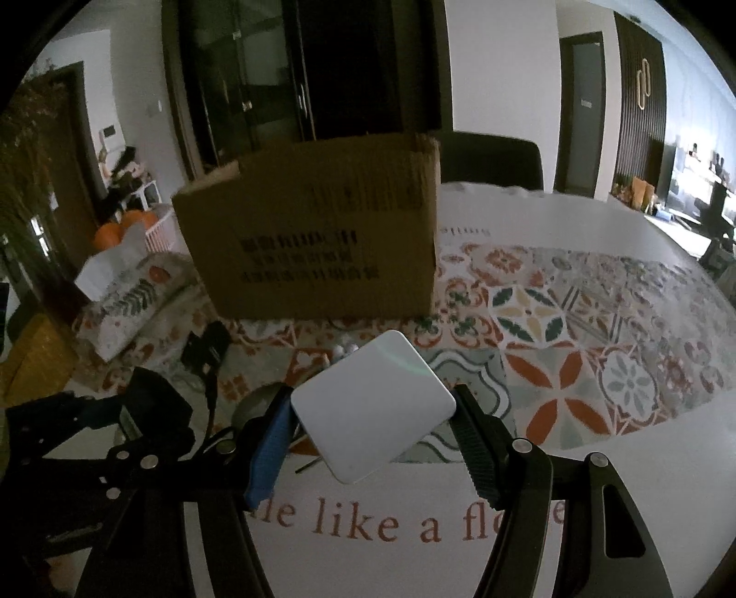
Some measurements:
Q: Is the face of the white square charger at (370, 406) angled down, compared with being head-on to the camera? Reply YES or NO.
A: NO
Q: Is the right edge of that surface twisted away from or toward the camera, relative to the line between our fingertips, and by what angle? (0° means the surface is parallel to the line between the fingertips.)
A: Toward by 3 deg
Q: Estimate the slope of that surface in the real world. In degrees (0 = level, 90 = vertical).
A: 13 deg
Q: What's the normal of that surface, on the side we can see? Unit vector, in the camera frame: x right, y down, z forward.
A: x=-0.05, y=-0.62, z=-0.78
